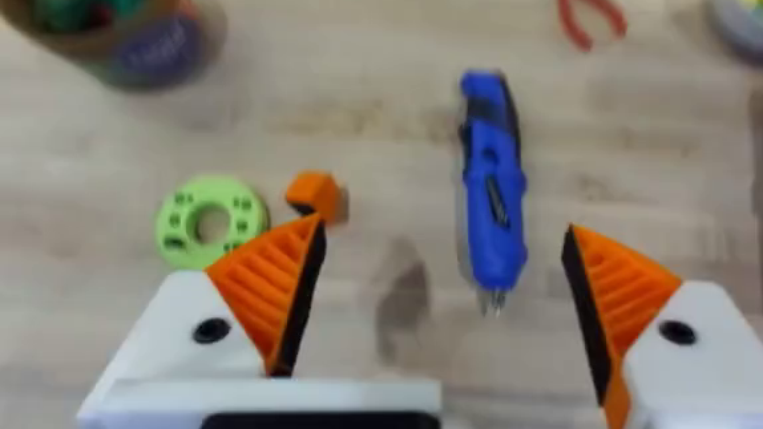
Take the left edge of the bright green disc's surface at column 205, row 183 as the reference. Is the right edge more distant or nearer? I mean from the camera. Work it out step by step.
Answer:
Normal (right, down, forward): x=-0.09, y=-0.24, z=-0.97
Result: nearer
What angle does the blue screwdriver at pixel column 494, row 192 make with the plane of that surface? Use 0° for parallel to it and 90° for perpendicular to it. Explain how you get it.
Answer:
Ends: upper column 487, row 69; lower column 500, row 314
Axis, lower to upper (right, down, forward): x=0.03, y=-0.95, z=0.30
Other normal: x=-0.09, y=-0.24, z=-0.97
Result: 4 degrees
